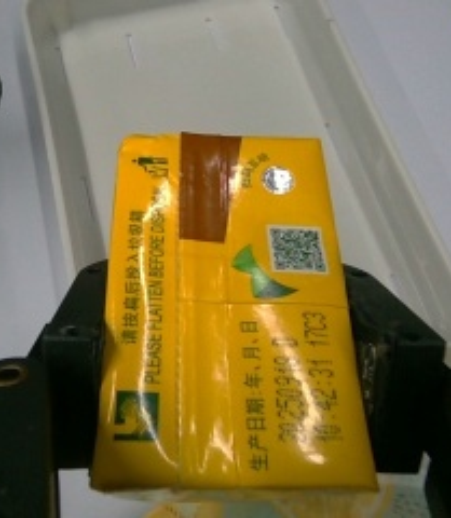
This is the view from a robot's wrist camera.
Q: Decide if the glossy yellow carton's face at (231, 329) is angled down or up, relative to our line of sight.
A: up
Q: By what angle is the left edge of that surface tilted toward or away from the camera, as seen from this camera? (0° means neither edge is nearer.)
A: 6° toward
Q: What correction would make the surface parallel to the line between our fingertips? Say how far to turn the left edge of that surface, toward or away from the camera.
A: turn it 1° toward the camera
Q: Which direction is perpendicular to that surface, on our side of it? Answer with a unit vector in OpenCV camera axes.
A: x=0.09, y=-0.41, z=-0.91
